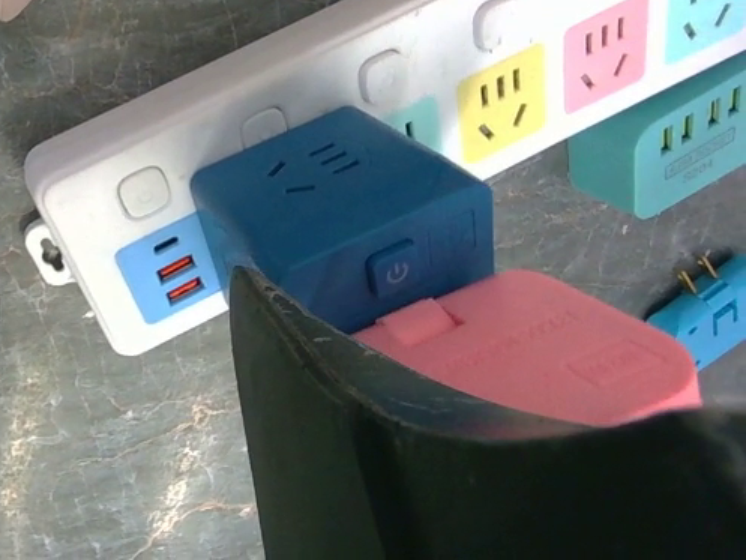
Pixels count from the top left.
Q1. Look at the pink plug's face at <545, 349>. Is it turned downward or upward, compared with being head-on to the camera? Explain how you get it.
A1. Normal (right, down, forward): x=-0.14, y=-0.84, z=-0.52
Result: Up.

